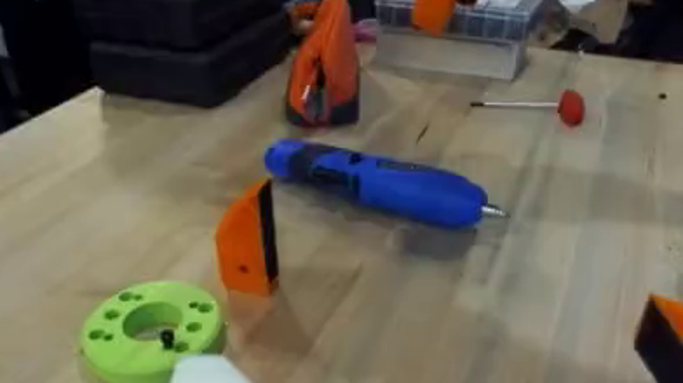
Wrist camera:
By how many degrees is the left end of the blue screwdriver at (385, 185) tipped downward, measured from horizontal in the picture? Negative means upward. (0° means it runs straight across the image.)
-15
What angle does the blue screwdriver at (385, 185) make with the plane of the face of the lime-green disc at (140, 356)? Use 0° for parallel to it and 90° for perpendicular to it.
1 degree
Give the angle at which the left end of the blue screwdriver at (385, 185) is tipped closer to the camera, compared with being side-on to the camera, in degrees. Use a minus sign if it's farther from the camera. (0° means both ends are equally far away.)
-25
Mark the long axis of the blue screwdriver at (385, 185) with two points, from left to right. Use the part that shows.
(265, 153) and (505, 217)
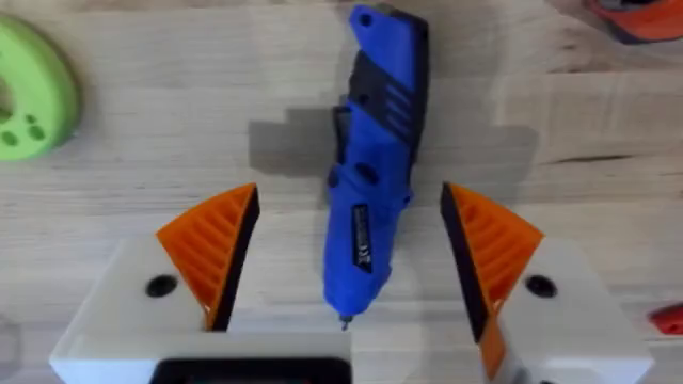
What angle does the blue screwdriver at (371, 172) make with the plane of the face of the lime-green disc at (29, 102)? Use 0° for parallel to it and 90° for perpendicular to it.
3 degrees
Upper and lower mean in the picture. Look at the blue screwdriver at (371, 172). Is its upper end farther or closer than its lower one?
closer
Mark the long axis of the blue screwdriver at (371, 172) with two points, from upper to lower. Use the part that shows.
(400, 7) and (343, 329)
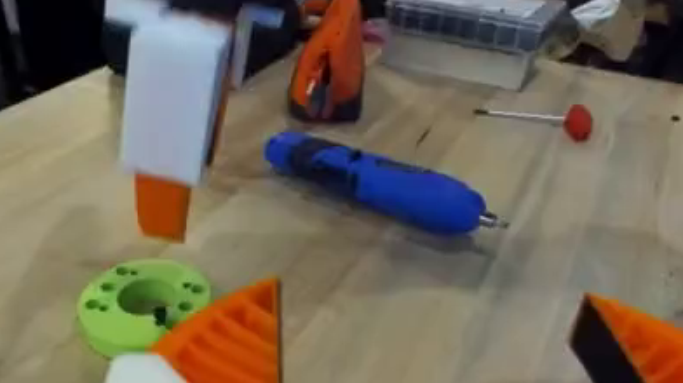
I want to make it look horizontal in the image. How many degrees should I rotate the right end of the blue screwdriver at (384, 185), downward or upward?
turn it 19 degrees up
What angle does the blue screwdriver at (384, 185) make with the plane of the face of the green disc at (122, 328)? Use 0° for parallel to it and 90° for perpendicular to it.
1 degree
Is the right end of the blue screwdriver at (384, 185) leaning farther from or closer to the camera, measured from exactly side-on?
closer
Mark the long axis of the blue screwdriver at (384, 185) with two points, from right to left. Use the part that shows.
(507, 227) and (266, 144)
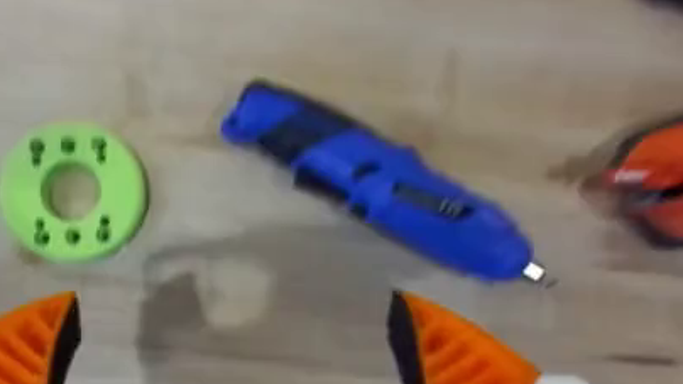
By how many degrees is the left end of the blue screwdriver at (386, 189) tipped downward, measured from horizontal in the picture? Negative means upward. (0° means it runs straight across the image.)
-31
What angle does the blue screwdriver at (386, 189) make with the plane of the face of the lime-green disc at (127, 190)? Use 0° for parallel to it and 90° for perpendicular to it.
1 degree
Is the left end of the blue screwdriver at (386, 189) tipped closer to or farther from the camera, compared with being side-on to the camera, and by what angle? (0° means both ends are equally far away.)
7 degrees closer
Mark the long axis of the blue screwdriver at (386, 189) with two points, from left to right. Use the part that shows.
(235, 99) and (549, 284)
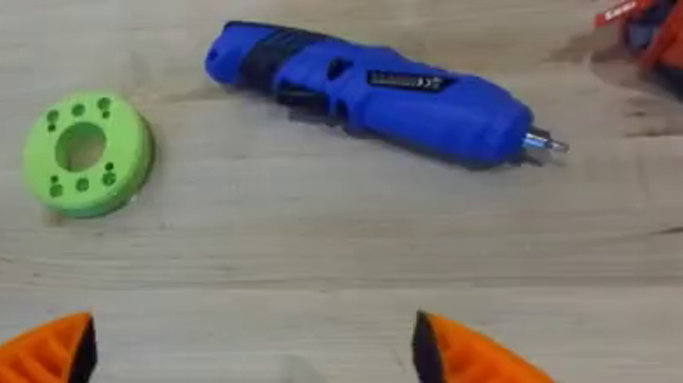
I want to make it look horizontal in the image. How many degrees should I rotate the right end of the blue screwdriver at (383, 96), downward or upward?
turn it 18 degrees up
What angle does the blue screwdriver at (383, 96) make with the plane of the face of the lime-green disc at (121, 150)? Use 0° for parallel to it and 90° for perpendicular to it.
0 degrees
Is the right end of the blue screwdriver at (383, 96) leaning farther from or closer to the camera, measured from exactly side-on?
closer
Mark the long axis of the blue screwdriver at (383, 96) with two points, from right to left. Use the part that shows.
(564, 155) and (210, 40)
